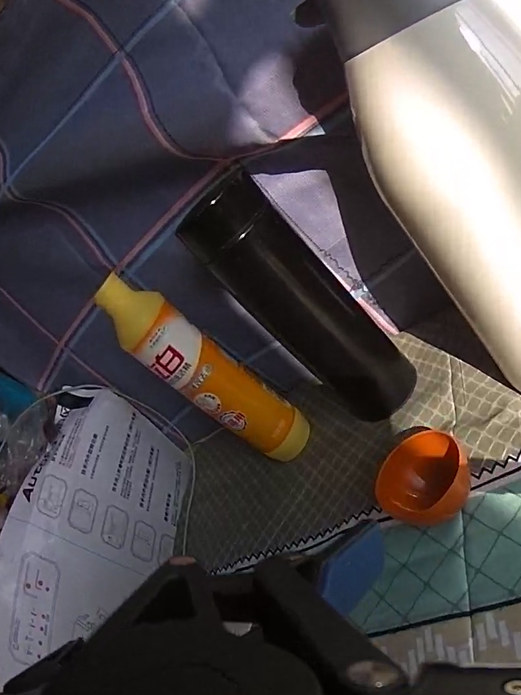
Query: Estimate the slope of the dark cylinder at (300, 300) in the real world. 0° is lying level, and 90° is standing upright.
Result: 89 degrees
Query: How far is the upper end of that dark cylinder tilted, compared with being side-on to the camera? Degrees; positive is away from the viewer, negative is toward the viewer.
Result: -24
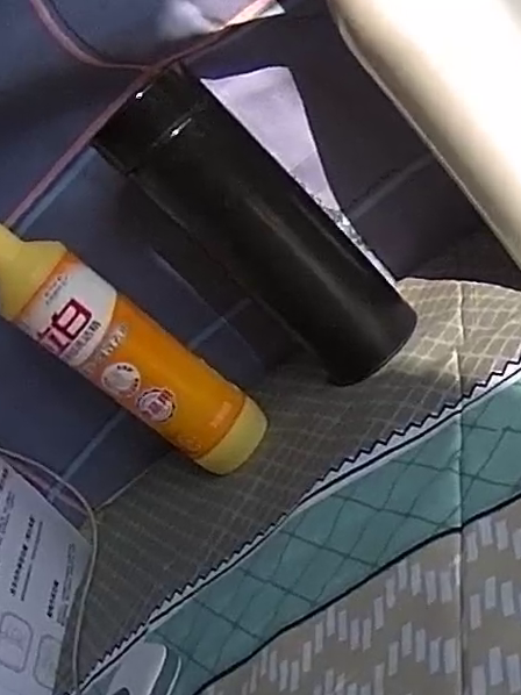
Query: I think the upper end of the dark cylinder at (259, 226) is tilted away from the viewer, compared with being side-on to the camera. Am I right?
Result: no
